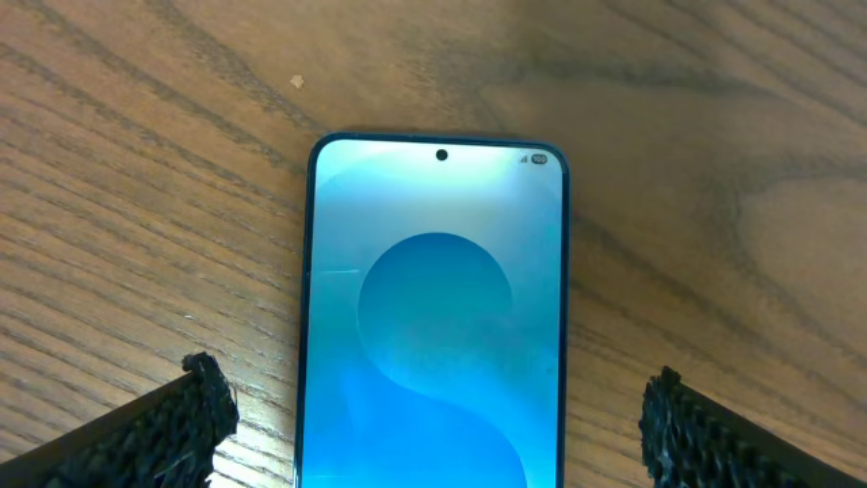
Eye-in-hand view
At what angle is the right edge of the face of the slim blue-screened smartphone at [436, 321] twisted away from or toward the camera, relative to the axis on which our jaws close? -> 3° away
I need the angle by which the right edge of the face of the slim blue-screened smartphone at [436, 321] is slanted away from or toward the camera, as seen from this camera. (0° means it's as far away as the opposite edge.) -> 3° away
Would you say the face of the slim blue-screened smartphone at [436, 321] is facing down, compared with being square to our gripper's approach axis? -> no
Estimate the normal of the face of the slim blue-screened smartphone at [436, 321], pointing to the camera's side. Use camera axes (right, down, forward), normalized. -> x=0.04, y=-0.06, z=-1.00
